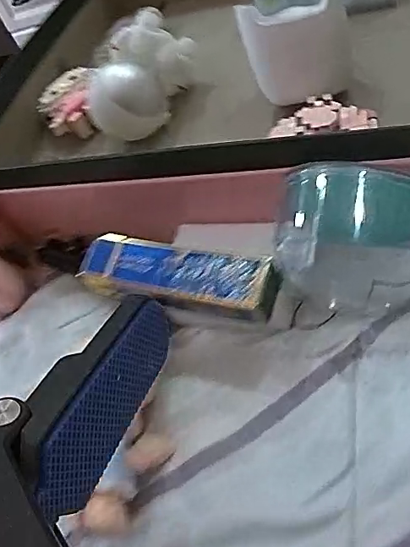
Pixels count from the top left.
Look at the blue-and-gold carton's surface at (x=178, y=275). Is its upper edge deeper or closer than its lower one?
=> Deeper.
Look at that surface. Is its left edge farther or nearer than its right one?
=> Farther.
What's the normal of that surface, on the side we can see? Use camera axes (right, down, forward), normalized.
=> x=-0.40, y=-0.42, z=-0.82
